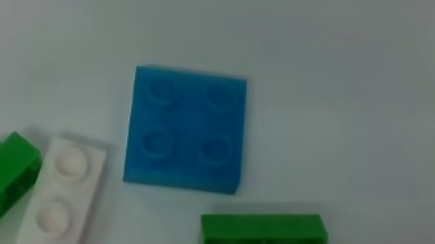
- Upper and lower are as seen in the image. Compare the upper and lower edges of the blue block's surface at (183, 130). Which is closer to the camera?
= the lower edge
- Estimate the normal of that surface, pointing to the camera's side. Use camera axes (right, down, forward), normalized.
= x=0.13, y=-0.38, z=-0.92
